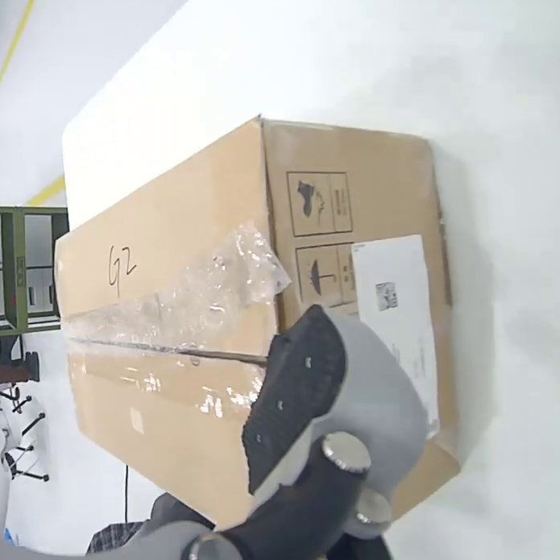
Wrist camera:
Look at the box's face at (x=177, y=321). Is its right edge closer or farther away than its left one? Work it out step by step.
Normal (right, down, forward): x=-0.62, y=0.10, z=-0.78
Result: Closer.
